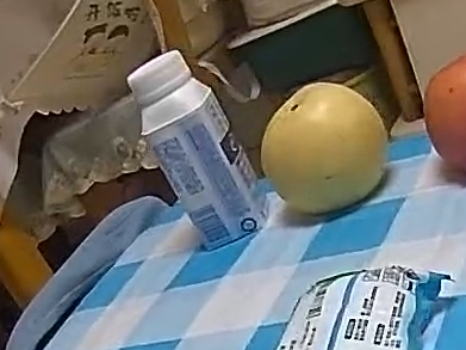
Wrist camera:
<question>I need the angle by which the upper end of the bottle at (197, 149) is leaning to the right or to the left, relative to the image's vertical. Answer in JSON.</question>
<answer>{"direction": "left", "degrees": 29}</answer>
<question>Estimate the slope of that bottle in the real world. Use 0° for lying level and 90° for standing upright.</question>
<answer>87°</answer>
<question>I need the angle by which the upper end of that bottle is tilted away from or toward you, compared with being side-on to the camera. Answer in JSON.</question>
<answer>{"direction": "toward", "degrees": 11}</answer>
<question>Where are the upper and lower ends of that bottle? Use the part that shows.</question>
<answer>(150, 61) and (246, 237)</answer>
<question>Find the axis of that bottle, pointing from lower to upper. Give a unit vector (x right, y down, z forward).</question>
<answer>(-0.47, -0.85, -0.24)</answer>
